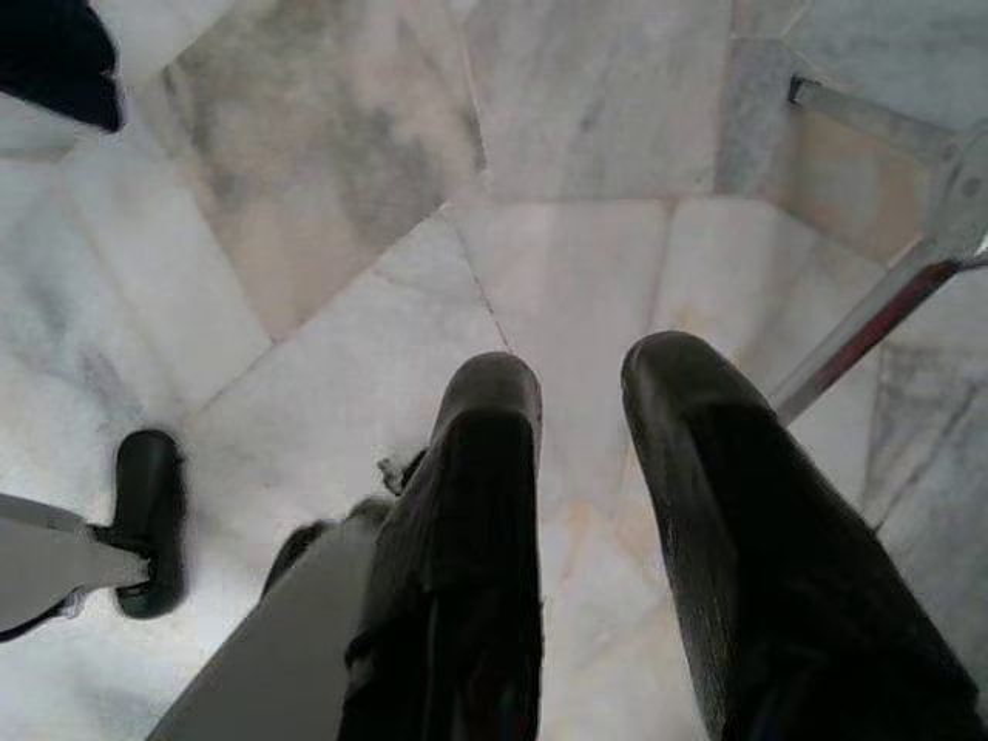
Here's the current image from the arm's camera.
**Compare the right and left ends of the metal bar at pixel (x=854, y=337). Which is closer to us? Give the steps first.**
Ends: left (x=774, y=415); right (x=946, y=249)
Axis, right to left (right, down, forward): [-0.12, 0.53, 0.84]
Result: right

